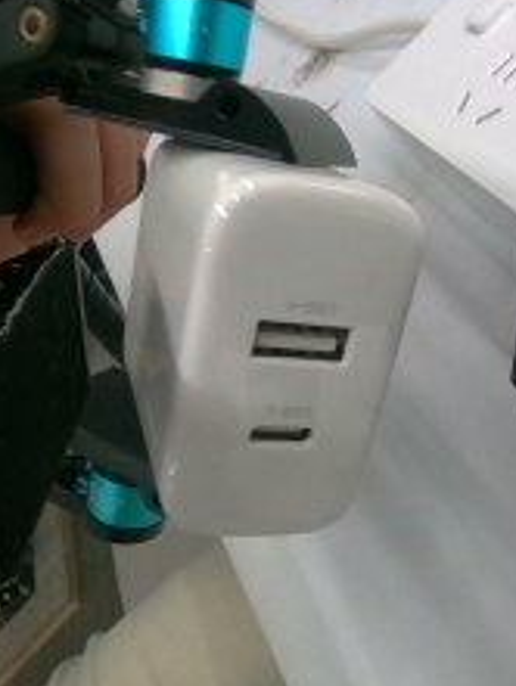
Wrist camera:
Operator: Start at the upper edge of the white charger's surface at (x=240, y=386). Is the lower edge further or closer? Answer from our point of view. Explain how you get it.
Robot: Normal (right, down, forward): [0.15, 0.38, -0.91]
Result: Further
